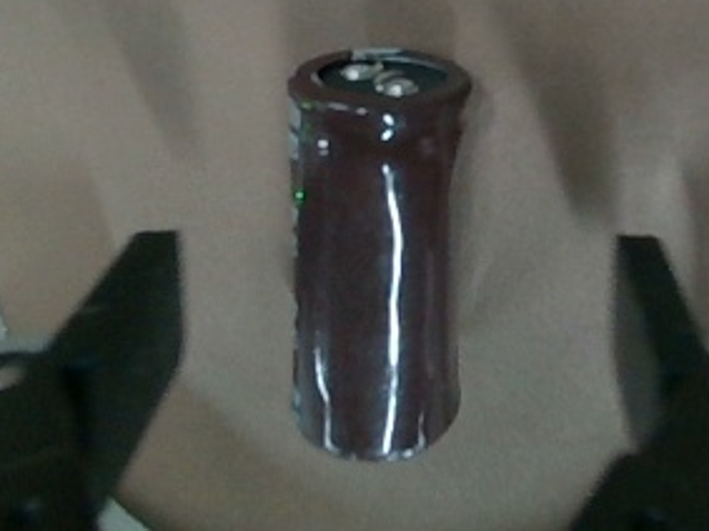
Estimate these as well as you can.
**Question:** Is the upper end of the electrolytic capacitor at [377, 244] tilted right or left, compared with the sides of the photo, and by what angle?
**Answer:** 1° right.

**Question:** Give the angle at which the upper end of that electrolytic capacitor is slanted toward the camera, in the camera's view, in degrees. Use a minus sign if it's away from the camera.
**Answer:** 25

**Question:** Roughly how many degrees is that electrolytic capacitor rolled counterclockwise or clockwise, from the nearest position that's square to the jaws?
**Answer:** 3° clockwise.

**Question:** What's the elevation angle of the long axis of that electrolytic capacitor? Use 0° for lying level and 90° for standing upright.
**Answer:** 6°.

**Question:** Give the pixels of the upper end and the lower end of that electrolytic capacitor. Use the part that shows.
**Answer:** [381, 50] and [371, 459]

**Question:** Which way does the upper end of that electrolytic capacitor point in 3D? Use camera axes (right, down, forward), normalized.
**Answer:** x=0.01, y=-0.90, z=-0.43

